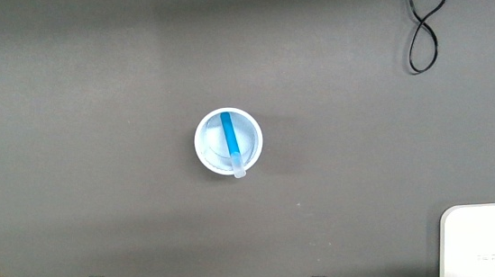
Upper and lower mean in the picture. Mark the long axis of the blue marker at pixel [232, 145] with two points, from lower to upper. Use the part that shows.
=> [240, 177] and [224, 112]
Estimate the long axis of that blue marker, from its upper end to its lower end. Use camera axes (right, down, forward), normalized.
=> x=0.21, y=0.68, z=-0.71
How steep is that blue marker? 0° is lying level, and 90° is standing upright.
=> 49 degrees.
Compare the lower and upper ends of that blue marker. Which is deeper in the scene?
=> Upper.
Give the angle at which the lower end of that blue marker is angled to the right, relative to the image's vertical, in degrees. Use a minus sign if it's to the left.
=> 14
